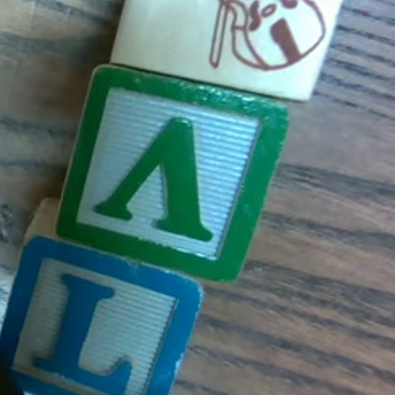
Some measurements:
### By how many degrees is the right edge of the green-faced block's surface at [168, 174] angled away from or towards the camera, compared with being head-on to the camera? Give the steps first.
Normal (right, down, forward): x=0.15, y=0.22, z=-0.97
Result: away by 6°

